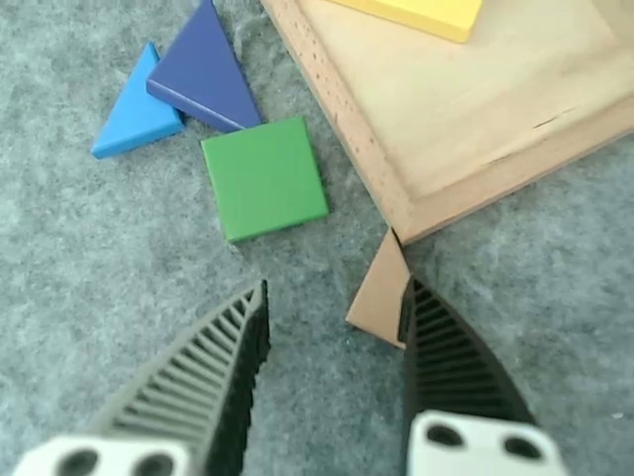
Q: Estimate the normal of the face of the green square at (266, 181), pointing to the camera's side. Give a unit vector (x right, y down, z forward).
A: (0.04, -0.08, -1.00)
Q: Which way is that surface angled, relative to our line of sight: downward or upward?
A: up
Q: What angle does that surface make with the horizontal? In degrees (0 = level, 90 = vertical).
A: 5°
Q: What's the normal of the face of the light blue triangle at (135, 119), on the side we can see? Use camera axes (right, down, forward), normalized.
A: (0.00, -0.25, -0.97)
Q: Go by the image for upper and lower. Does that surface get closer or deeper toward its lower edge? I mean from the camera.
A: closer
